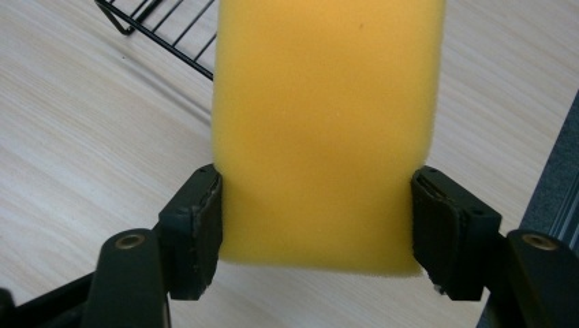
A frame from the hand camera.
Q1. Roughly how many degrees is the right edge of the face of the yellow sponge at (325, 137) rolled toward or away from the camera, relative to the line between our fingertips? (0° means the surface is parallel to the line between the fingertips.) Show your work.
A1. Normal (right, down, forward): x=-0.04, y=0.12, z=-0.99
Line between the fingertips: x=1.00, y=0.01, z=0.01
Result: 3° toward the camera

